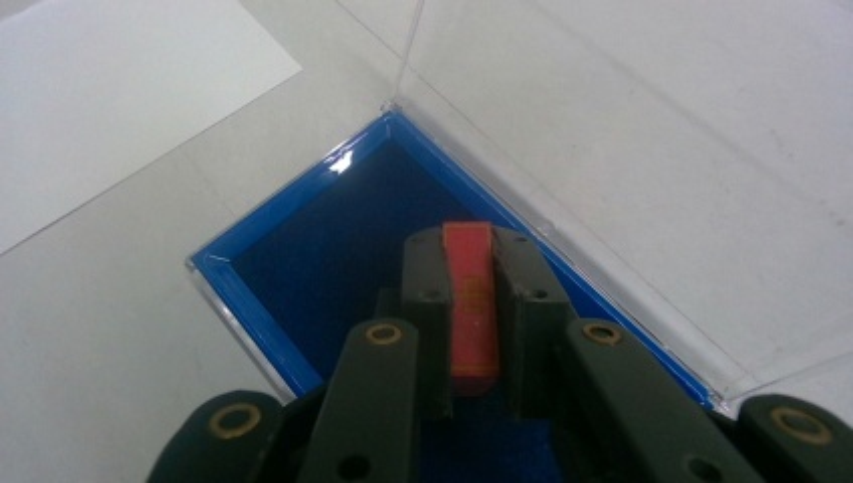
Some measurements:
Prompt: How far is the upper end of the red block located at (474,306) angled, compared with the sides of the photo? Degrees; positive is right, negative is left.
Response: -3

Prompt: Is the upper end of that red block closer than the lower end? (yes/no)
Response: No.

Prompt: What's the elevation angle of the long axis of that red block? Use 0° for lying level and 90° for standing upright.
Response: 9°.

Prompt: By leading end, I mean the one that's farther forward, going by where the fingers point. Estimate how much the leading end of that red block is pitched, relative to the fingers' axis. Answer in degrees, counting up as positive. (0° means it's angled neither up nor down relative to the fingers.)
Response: 41

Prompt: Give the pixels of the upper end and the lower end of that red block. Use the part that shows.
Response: (470,222) and (477,395)

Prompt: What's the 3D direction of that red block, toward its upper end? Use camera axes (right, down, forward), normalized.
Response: [0.01, -0.86, 0.51]

